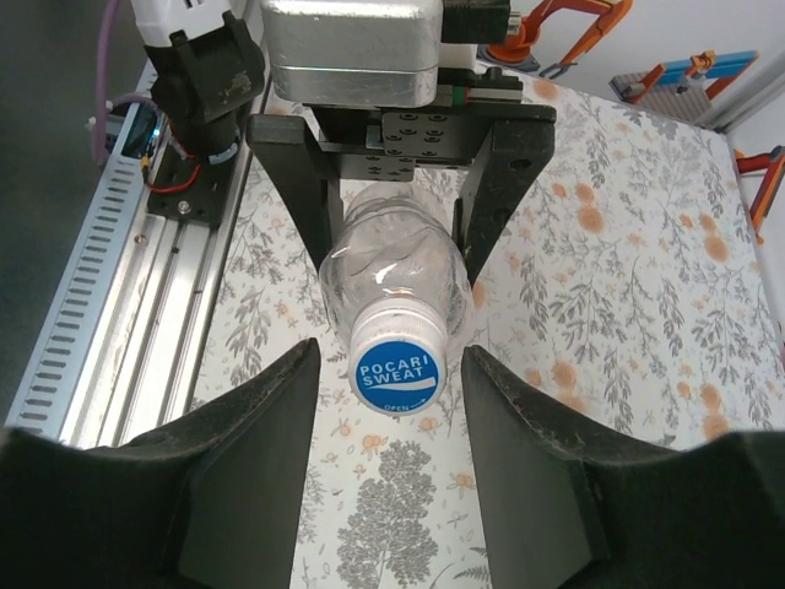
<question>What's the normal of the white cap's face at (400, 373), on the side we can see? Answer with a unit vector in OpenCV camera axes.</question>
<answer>(0.00, 0.34, -0.94)</answer>
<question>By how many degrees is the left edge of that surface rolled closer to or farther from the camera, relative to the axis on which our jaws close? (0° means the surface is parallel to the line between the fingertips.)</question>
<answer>0°</answer>
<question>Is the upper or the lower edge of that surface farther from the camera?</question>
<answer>Lower</answer>
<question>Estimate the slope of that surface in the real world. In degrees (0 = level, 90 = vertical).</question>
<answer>45°</answer>
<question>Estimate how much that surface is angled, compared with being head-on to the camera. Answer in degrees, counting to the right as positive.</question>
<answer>1</answer>
